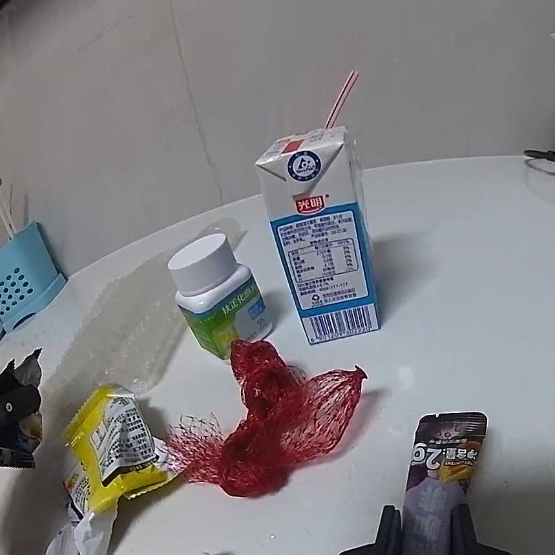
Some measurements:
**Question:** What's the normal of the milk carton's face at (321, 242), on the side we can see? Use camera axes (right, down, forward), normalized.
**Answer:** [-0.11, 0.48, -0.87]

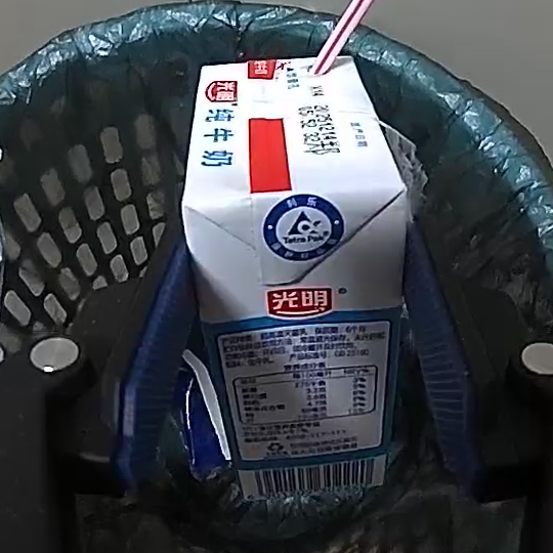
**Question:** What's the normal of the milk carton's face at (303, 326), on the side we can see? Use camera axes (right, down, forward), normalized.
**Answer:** [0.07, 0.66, -0.75]

